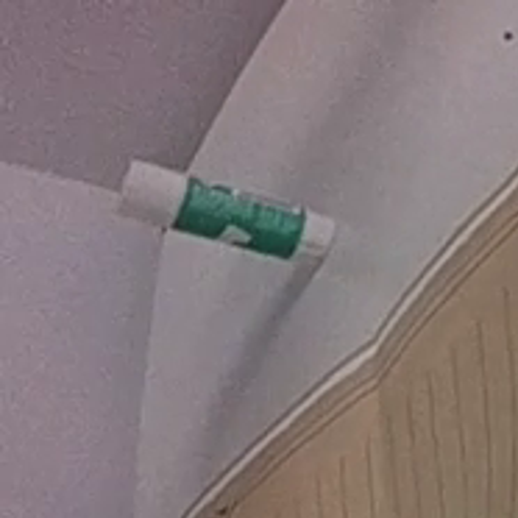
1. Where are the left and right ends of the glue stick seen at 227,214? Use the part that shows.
122,187 and 330,243
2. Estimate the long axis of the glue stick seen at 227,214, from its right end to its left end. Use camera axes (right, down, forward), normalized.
[-0.92, -0.27, -0.28]
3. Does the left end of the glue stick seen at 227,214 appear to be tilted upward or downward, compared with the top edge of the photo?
up
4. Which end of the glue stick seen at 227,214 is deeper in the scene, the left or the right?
right
